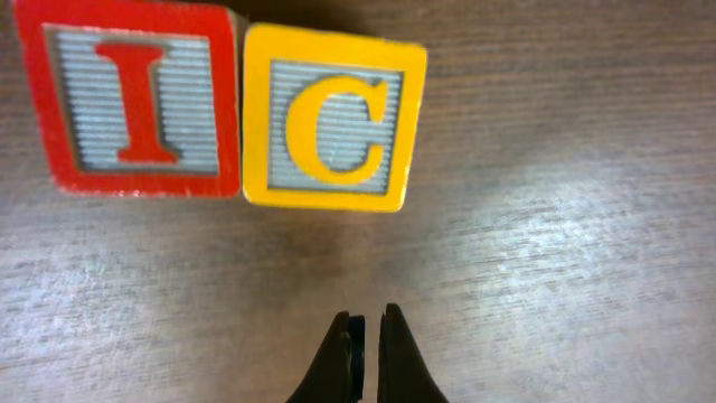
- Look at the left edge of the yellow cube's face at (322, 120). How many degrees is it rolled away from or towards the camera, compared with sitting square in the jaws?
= Towards the camera by 7°.
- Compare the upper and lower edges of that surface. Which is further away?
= The lower edge.
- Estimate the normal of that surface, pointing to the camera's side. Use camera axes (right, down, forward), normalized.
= [0.12, 0.39, -0.91]
